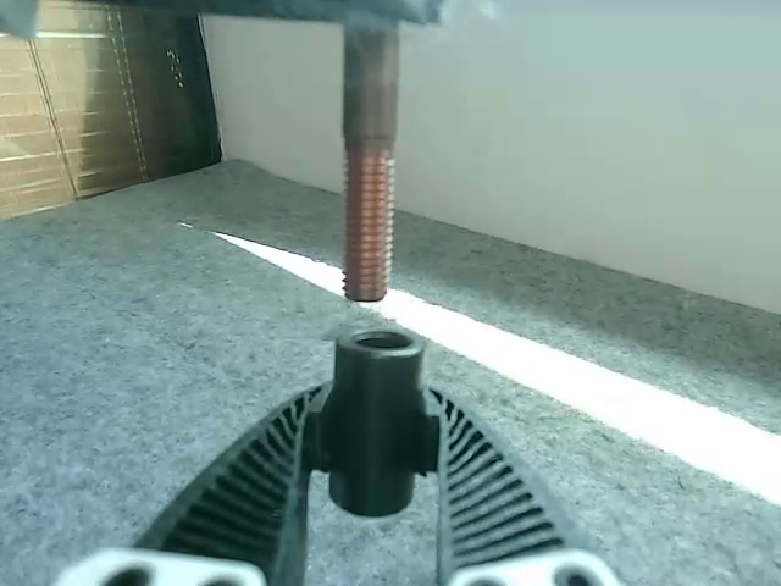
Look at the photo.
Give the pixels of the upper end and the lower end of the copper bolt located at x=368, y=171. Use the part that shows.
x=373, y=27 and x=364, y=300
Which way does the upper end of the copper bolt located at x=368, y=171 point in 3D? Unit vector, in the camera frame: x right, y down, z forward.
(0.04, -0.98, -0.21)
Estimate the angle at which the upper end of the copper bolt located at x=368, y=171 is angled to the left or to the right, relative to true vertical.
To the right by 4°
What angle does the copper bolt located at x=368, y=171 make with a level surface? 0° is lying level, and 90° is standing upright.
72°
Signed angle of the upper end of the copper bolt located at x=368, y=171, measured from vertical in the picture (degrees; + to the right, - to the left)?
2
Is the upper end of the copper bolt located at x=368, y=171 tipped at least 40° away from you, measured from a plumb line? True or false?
False
